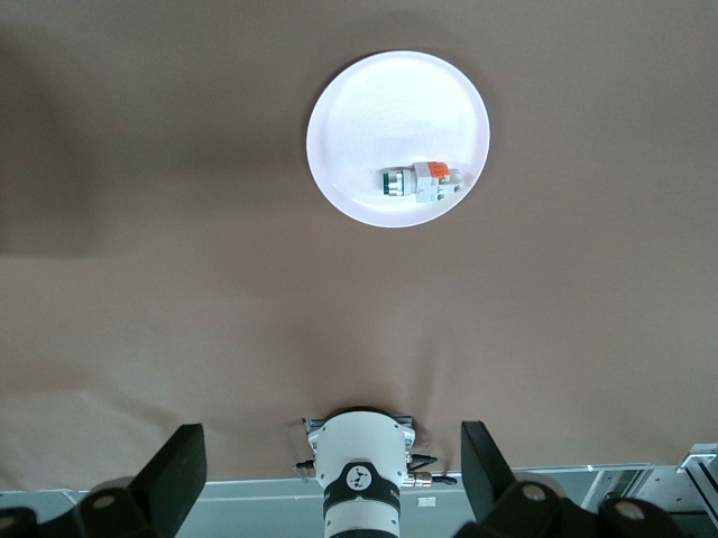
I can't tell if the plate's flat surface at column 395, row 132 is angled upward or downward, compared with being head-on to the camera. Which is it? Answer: Down.
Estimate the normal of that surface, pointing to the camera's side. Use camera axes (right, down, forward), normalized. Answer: [0.01, 0.60, -0.80]
